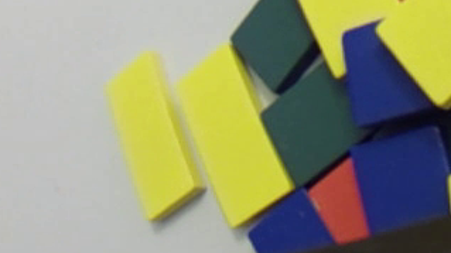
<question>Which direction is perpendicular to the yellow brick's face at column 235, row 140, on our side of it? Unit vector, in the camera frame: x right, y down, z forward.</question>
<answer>(-0.60, -0.09, -0.80)</answer>
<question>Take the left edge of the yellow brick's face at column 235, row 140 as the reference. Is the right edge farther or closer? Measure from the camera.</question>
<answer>Closer.</answer>
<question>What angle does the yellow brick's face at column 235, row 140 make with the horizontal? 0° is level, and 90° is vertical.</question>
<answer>0°.</answer>
